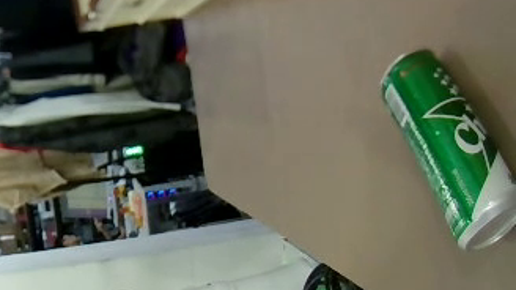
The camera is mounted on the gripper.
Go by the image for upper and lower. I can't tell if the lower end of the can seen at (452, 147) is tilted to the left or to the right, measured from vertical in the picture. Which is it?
Right.

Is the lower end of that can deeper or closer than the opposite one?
Closer.

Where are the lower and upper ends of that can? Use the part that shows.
(500, 238) and (397, 59)

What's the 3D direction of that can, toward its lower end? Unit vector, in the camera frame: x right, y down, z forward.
x=0.31, y=0.75, z=-0.58

